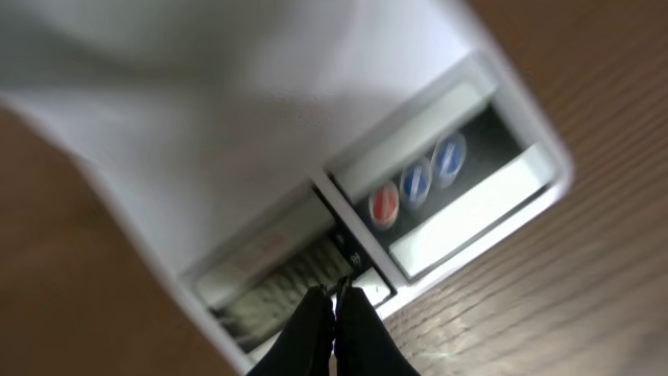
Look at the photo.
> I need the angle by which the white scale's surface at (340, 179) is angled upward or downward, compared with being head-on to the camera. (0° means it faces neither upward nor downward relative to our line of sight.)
5 deg downward
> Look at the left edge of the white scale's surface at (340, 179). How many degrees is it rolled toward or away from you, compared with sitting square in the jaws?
3 deg away from me
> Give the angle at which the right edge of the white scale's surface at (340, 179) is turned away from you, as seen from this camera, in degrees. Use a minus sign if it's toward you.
-2
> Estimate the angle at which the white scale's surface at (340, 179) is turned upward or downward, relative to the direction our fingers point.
20 deg upward
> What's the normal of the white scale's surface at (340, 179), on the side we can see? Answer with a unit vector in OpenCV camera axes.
x=-0.05, y=0.11, z=-0.99
